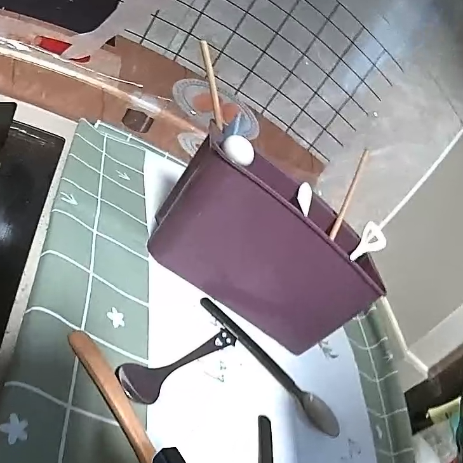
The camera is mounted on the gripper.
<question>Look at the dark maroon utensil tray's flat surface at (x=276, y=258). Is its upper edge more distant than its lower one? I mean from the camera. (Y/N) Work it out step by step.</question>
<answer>Normal (right, down, forward): x=0.01, y=0.53, z=-0.85
Result: N</answer>
